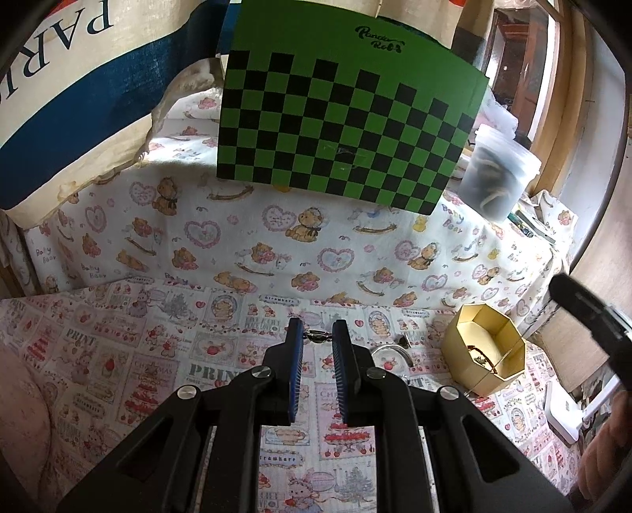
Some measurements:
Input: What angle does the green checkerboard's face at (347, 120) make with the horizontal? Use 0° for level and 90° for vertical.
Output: 86 degrees
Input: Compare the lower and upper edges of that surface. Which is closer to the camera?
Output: upper
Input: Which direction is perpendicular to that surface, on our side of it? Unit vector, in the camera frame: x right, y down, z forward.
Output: [0.05, 0.68, -0.73]
